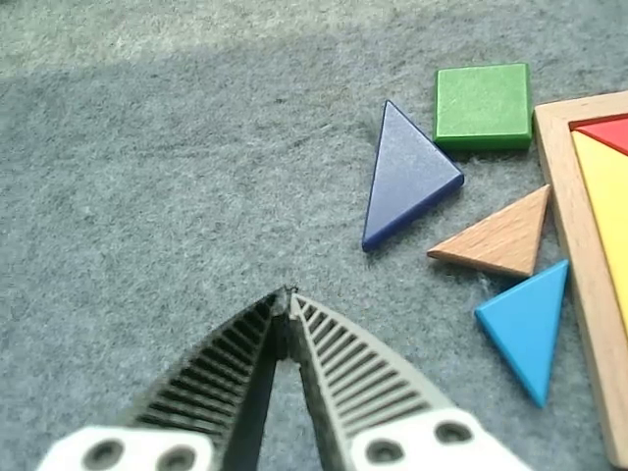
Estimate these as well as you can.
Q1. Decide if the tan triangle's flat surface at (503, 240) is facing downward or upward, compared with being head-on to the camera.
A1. Up

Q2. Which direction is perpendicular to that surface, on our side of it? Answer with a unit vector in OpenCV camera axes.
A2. (-0.26, -0.35, -0.90)

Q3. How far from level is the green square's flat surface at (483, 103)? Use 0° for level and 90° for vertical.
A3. 0°

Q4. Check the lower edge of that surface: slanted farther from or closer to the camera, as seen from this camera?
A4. Closer

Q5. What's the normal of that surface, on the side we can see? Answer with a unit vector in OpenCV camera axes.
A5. (-0.28, -0.35, -0.89)

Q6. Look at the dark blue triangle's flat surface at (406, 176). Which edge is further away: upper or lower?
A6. Upper

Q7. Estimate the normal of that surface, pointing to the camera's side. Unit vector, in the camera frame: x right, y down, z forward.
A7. (-0.26, -0.35, -0.90)

